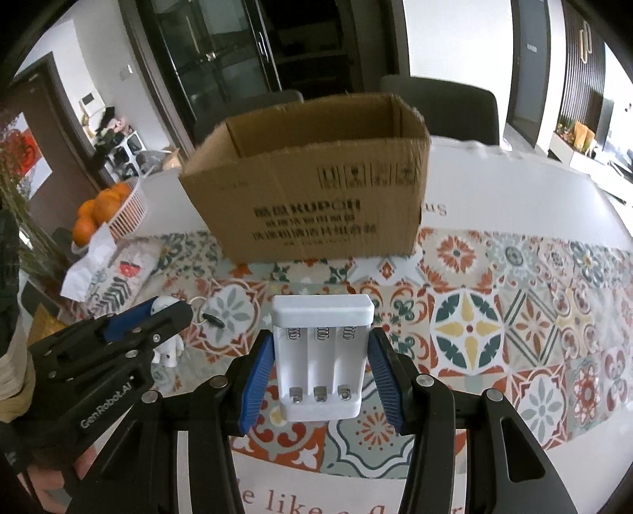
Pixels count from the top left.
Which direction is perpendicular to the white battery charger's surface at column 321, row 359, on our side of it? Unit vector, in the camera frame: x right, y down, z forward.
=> (0.03, 0.05, -1.00)
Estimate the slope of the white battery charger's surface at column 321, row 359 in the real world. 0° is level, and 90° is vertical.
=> 43°
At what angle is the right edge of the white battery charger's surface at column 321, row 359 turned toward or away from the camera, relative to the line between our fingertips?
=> away by 2°
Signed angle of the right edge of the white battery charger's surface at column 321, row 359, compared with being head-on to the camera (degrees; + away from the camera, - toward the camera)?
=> 3
